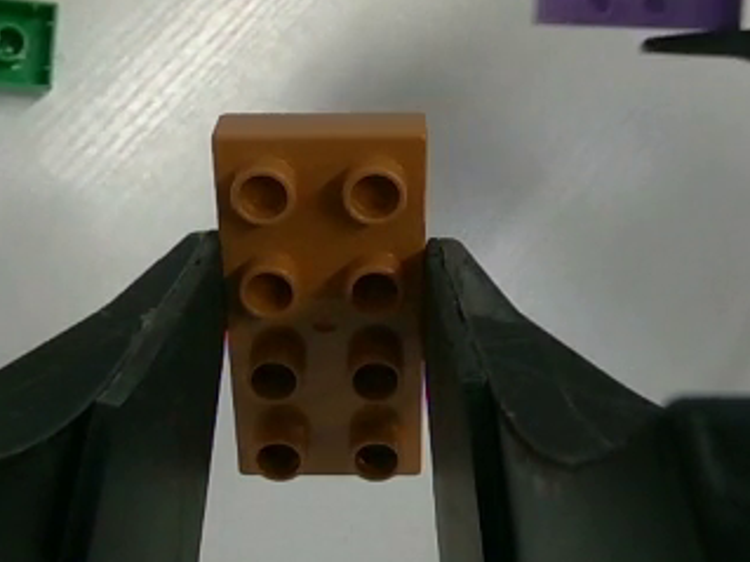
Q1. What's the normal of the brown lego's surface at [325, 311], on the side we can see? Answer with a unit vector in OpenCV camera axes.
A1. x=0.03, y=0.47, z=-0.88

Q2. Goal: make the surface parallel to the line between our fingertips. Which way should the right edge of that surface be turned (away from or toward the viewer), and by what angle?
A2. Turn it toward the viewer by 1 degree.

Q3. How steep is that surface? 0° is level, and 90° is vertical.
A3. 32 degrees.

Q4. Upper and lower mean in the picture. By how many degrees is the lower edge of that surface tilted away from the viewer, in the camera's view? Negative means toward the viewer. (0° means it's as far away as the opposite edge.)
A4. 30

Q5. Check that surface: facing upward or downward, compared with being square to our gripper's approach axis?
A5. Upward.

